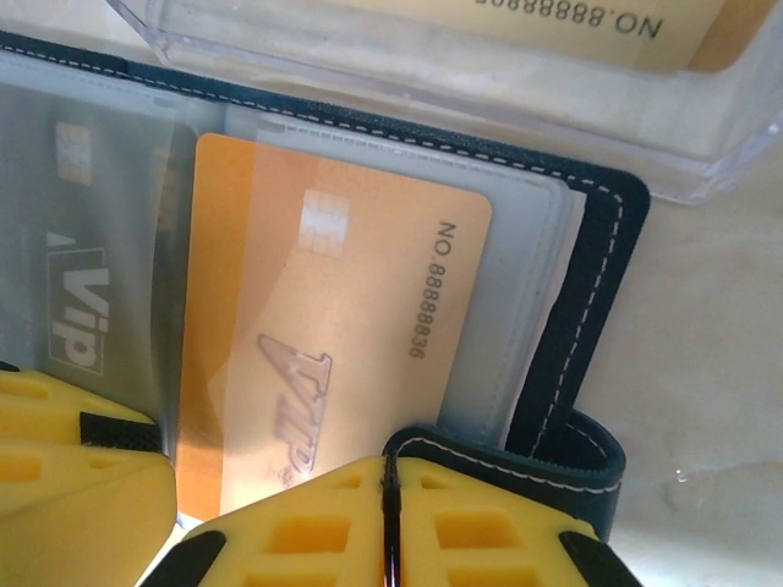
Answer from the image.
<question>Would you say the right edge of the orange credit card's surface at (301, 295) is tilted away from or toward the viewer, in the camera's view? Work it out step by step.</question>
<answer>Normal (right, down, forward): (-0.24, 0.30, -0.92)
Result: Toward the viewer.</answer>
